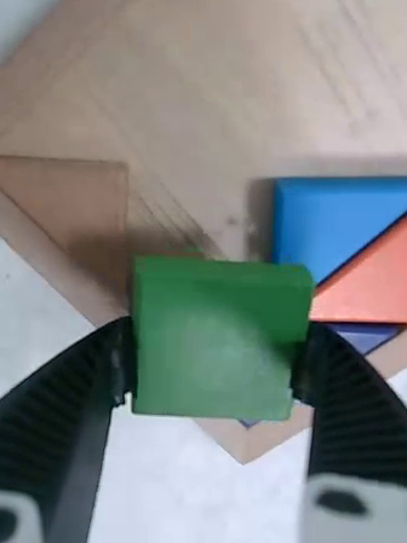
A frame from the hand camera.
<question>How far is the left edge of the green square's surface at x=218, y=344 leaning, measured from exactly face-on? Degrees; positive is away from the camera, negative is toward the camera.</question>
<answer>-1</answer>
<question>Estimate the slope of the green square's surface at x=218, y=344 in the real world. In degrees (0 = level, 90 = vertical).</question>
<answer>2°.</answer>
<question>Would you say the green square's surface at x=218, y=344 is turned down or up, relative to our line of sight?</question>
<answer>Down.</answer>
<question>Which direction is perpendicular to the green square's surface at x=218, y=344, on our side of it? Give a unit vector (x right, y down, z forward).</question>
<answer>(0.00, 0.42, -0.91)</answer>
